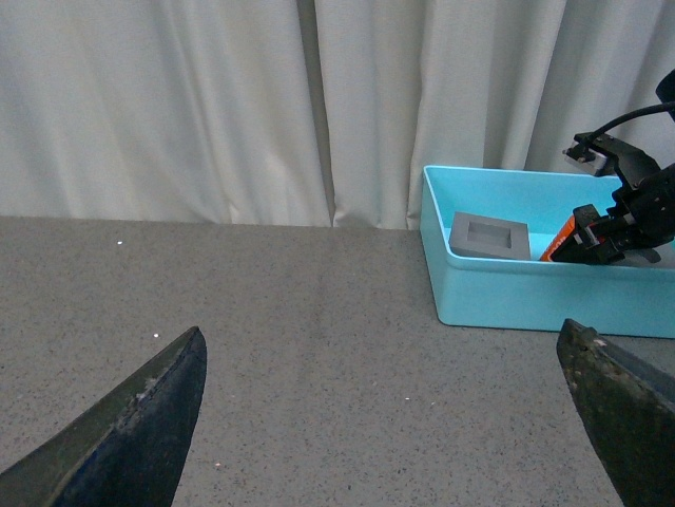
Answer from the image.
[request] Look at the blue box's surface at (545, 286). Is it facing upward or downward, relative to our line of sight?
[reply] downward
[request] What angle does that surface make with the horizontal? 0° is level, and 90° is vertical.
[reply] 83°
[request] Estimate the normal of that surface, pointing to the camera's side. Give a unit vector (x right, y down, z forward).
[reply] (-0.06, 0.64, -0.76)
